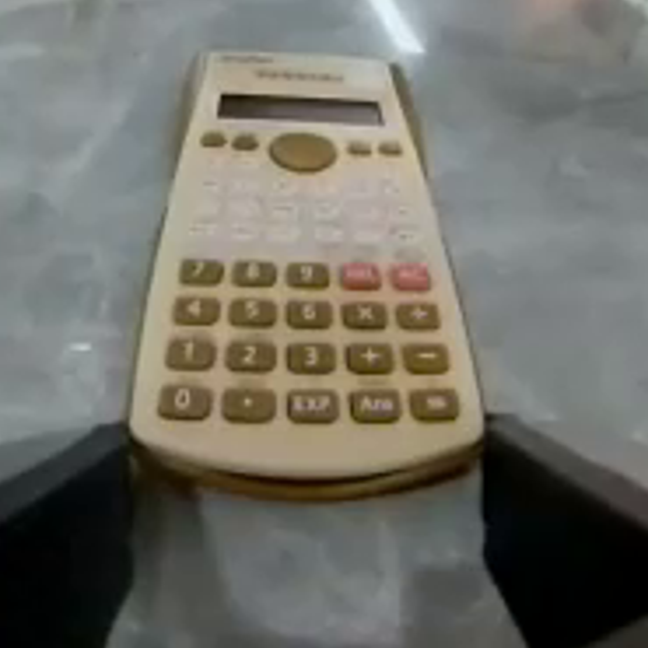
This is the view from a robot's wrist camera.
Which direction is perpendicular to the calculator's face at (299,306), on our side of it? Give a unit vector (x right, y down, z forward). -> x=0.12, y=-0.54, z=-0.83
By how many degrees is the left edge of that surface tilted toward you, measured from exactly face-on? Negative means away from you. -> 6
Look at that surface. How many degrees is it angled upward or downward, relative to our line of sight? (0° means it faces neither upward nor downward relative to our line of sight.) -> 35 degrees up
